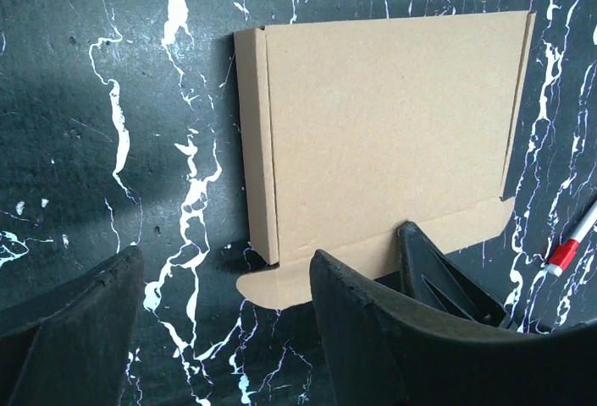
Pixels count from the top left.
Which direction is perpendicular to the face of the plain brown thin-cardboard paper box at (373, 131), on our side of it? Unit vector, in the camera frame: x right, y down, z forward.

[0.51, 0.28, -0.81]

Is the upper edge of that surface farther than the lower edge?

no

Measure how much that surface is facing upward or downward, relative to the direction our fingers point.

32 degrees upward

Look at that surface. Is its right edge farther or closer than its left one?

farther

